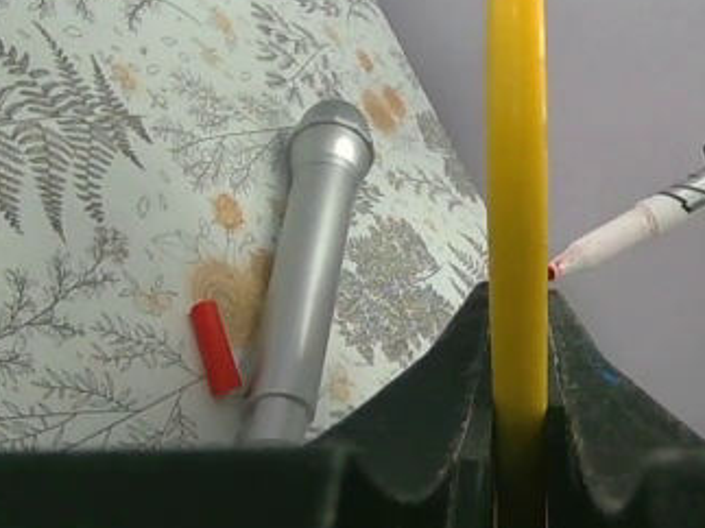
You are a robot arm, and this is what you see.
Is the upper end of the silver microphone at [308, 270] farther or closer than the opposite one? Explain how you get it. Ends: upper [339, 100]; lower [276, 447]
Axis, lower to upper (right, down, forward): [0.09, -0.71, 0.70]
Result: farther
